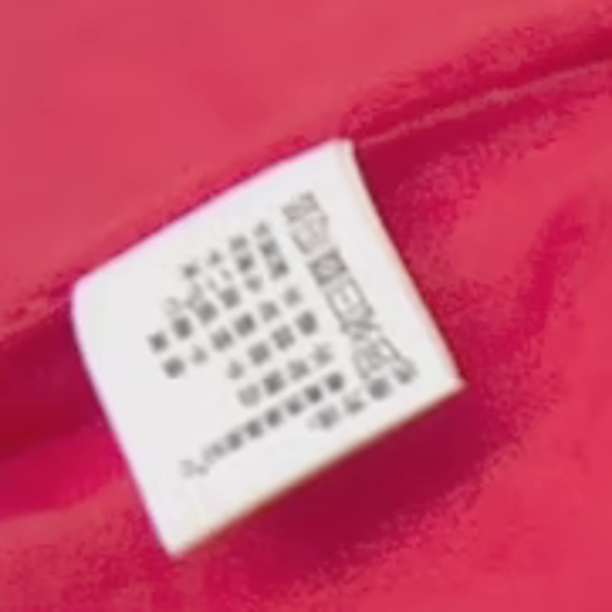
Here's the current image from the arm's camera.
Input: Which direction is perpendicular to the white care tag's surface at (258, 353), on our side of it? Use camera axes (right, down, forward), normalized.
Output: x=-0.50, y=-0.44, z=-0.74
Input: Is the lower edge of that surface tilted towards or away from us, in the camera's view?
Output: Towards us
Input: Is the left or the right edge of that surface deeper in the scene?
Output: The left edge
